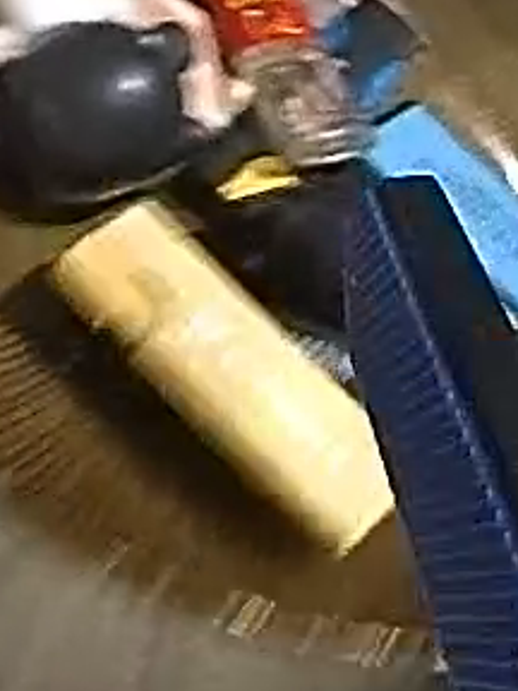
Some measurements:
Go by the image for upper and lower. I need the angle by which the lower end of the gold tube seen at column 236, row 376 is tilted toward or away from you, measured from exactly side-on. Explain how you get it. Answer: Ends: lower column 385, row 523; upper column 88, row 225
Axis, upper to lower (right, down, forward): (0.70, 0.71, -0.02)
Result: 1 degree toward
